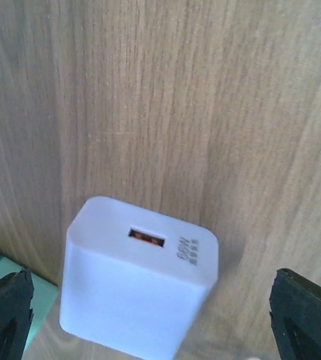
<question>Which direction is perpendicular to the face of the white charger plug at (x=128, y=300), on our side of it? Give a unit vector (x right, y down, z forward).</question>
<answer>[-0.16, 0.49, -0.85]</answer>
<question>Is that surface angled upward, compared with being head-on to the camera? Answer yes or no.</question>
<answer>No</answer>
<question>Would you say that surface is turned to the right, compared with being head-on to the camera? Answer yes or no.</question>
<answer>No</answer>
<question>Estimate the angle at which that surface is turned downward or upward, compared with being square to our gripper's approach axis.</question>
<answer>Down by 5°</answer>
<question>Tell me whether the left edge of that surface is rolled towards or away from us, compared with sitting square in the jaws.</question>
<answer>Away</answer>
